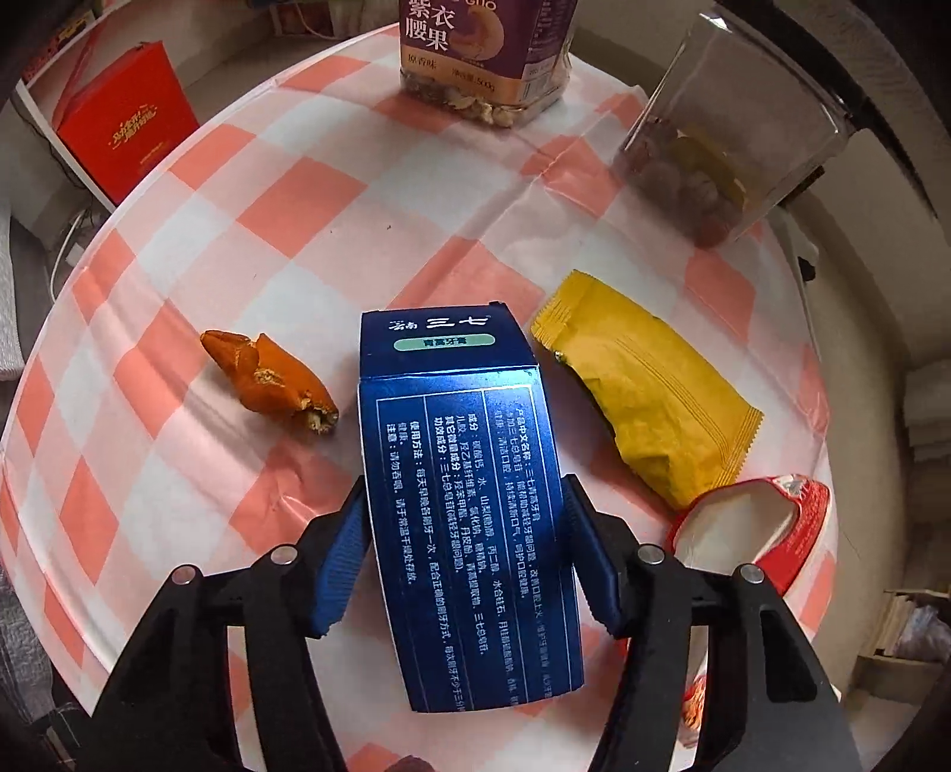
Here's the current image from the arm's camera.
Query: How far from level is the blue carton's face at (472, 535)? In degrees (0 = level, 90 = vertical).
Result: 4°.
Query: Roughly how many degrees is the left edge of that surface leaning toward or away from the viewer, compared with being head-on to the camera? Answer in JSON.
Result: {"direction": "toward", "degrees": 8}
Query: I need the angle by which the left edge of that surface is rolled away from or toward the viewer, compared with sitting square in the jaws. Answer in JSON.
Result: {"direction": "toward", "degrees": 6}
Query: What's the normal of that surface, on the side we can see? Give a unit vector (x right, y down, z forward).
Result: (0.14, -0.29, -0.95)
